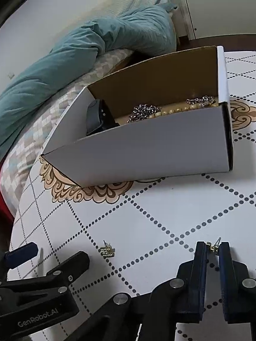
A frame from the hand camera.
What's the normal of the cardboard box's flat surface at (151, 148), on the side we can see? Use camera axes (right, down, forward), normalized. (-0.20, 0.85, -0.49)
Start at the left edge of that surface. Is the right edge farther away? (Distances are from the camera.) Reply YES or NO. NO
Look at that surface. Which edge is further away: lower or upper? lower
